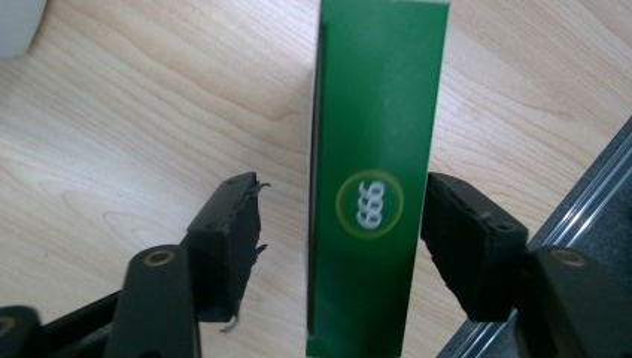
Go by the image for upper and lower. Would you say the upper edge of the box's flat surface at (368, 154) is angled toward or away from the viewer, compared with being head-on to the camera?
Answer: Toward.
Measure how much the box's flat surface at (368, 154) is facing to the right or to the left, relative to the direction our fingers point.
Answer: 2 degrees right.
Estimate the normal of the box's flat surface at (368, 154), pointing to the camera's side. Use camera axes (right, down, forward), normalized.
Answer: x=0.04, y=0.22, z=-0.98
